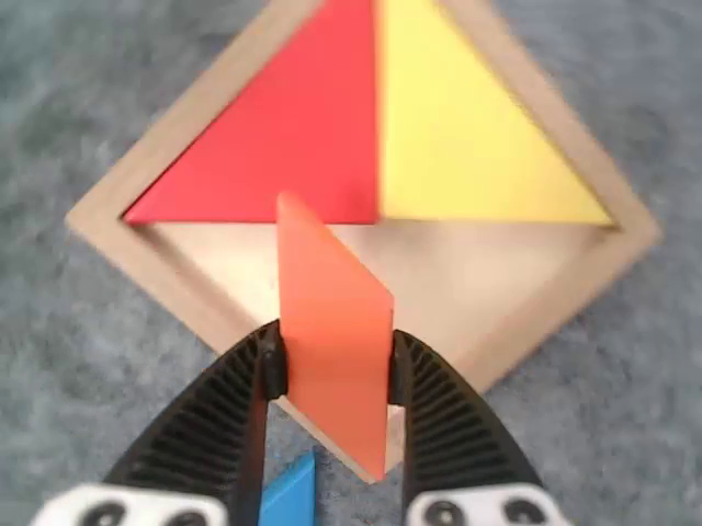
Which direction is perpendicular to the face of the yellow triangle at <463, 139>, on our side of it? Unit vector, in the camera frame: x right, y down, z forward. x=0.14, y=0.24, z=-0.96
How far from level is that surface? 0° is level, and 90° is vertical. 2°
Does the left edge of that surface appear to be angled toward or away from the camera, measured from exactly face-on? toward
